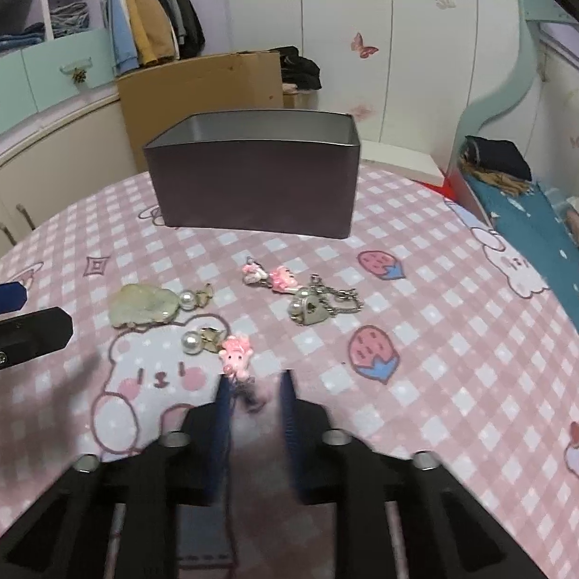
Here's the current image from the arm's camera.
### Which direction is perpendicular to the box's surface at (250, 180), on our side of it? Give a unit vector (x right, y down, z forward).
[-0.15, 0.72, -0.67]

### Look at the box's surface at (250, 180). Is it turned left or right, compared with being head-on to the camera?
Left

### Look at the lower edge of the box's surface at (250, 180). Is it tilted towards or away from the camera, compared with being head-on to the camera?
Away from the camera

